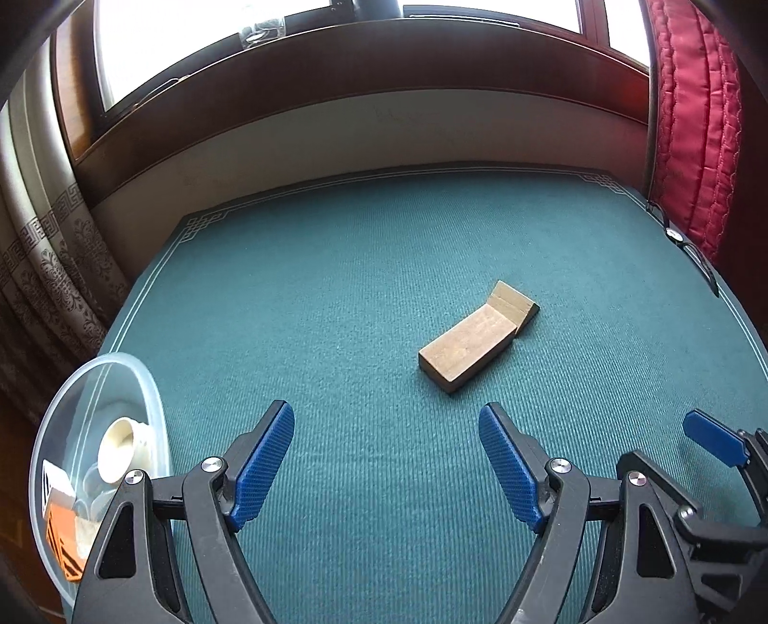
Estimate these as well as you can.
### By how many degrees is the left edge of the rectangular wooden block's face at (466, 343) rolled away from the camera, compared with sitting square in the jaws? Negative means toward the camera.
8

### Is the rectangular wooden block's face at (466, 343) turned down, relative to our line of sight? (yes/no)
no

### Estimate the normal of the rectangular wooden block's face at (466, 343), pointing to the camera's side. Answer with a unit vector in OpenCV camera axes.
(-0.12, -0.66, -0.74)

